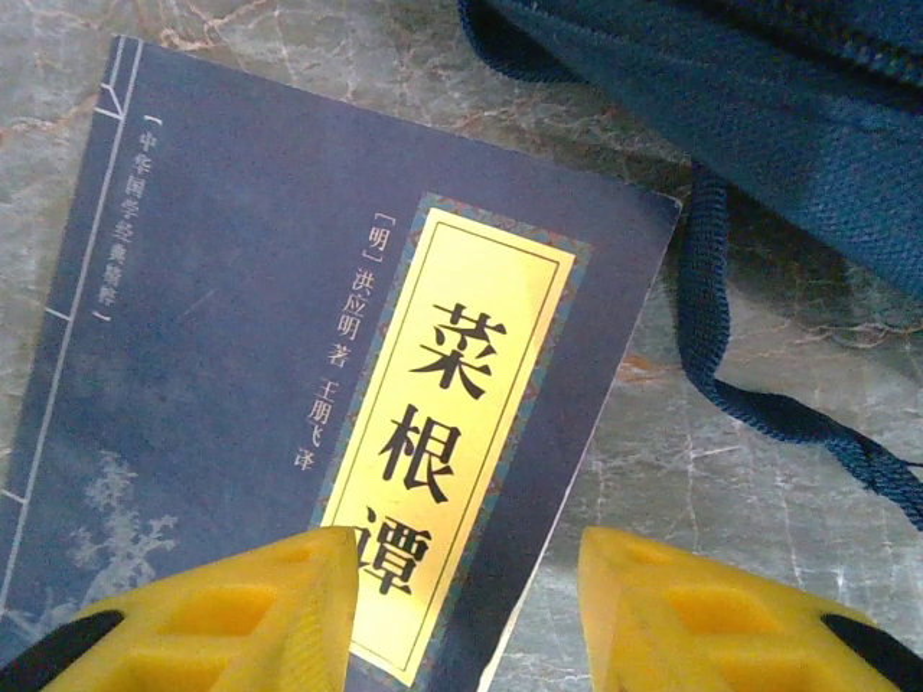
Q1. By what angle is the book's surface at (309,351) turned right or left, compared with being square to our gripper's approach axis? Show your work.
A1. Normal (right, down, forward): x=-0.23, y=0.01, z=-0.97
Fingers: x=0.01, y=-0.44, z=0.90
Result: 14 degrees left.

